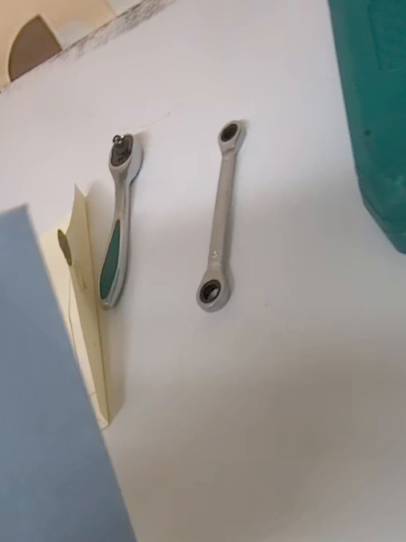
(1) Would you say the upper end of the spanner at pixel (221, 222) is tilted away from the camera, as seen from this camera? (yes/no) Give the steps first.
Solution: Ends: upper (232, 120); lower (211, 312)
Axis, lower to upper (right, down, forward): [0.08, -0.83, 0.55]
Result: Yes.
